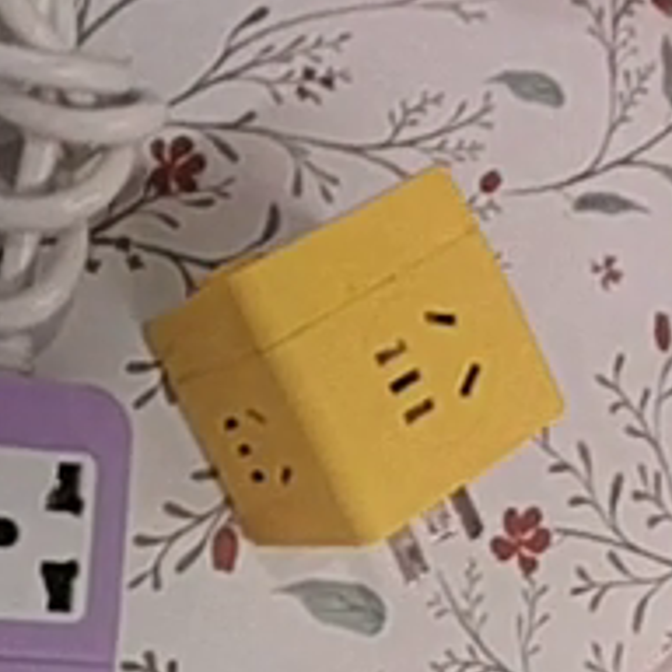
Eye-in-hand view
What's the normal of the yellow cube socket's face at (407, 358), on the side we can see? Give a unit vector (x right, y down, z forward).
x=0.46, y=-0.16, z=-0.87
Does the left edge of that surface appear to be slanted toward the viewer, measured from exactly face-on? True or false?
true
